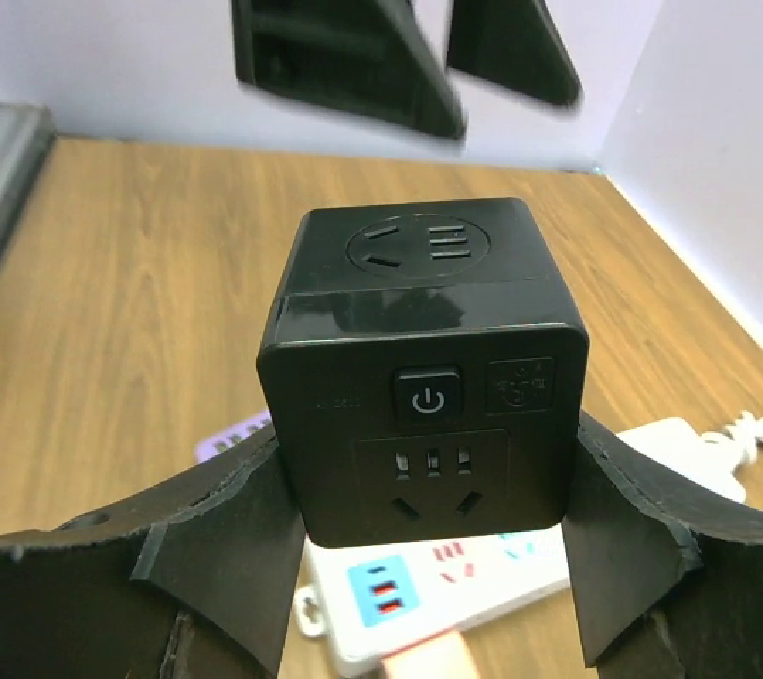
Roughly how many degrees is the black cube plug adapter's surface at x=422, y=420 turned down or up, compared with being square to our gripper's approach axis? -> 14° up
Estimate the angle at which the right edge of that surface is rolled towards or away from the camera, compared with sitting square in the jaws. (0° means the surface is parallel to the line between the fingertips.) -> 4° away from the camera
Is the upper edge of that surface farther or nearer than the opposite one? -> nearer
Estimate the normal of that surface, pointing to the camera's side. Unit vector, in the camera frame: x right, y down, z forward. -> x=-0.03, y=0.58, z=-0.81
